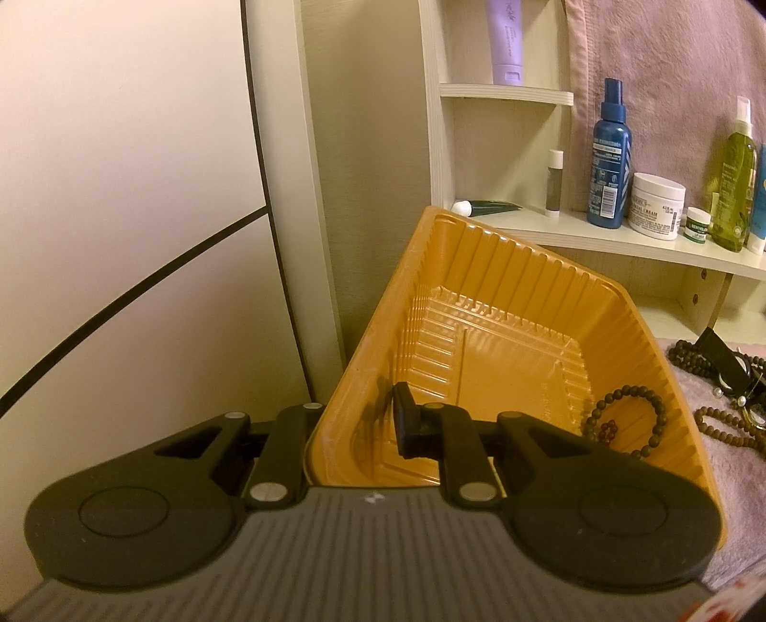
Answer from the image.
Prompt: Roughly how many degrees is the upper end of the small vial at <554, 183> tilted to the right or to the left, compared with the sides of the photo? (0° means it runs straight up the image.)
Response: 3° right

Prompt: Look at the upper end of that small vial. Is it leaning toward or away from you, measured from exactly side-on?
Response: Toward

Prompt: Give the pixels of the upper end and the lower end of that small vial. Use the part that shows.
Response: <555, 149> and <552, 217>

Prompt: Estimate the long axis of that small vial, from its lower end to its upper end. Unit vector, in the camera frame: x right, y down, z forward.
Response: (-0.08, -0.84, -0.53)

